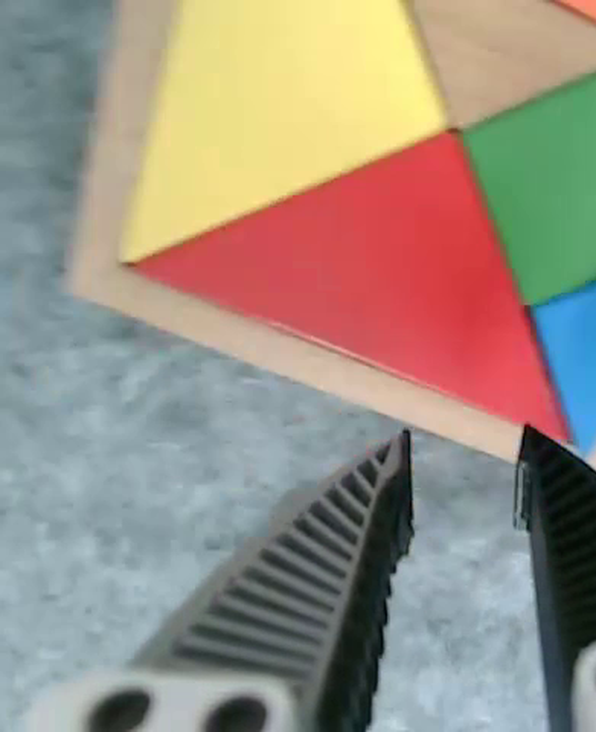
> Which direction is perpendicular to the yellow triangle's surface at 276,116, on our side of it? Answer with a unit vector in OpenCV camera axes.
[-0.24, 0.38, -0.89]
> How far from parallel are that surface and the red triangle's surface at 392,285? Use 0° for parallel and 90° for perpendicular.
5 degrees
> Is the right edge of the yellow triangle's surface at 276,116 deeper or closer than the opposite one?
closer
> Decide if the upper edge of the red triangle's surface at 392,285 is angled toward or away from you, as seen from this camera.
toward me
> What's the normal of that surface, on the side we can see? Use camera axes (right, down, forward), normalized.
[-0.19, 0.46, -0.87]
